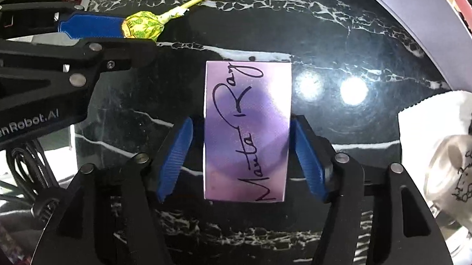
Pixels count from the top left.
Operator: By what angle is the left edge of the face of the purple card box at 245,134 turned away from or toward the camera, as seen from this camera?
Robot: 2 degrees away.
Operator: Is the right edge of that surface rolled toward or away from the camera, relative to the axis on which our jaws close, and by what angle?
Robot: 3 degrees toward.
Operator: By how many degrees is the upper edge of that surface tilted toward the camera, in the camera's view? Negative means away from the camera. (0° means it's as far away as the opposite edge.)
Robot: 12
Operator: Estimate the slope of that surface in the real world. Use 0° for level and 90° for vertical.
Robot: 1 degree.
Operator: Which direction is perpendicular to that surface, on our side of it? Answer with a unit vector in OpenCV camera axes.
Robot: x=-0.08, y=0.19, z=-0.98
